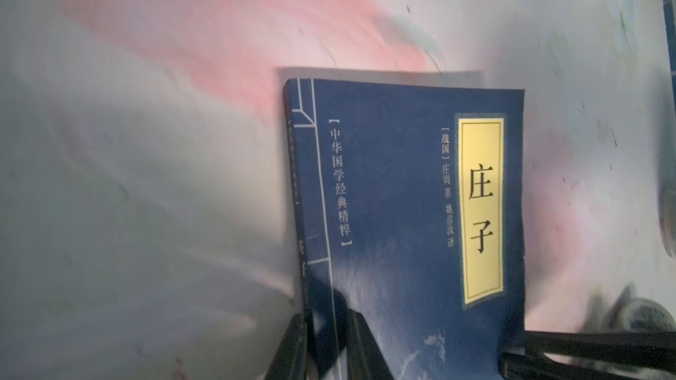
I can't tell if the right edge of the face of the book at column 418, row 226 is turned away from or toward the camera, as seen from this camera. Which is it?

Away from the camera

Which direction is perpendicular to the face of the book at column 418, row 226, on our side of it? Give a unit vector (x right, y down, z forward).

[0.46, 0.04, -0.89]

